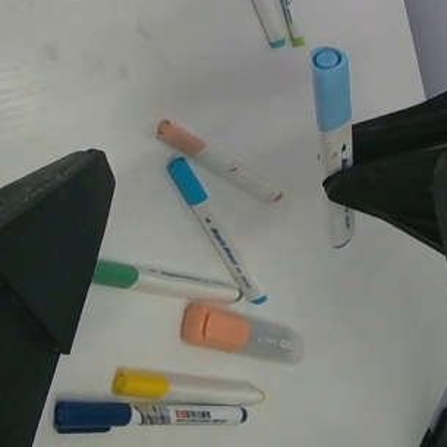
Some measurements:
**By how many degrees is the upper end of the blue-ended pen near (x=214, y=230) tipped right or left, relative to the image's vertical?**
Left by 31°

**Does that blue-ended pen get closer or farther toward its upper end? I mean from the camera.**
Closer

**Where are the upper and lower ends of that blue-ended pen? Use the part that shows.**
(x=171, y=158) and (x=259, y=305)

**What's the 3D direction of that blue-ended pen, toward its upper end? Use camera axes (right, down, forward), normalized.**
(-0.44, -0.74, -0.51)

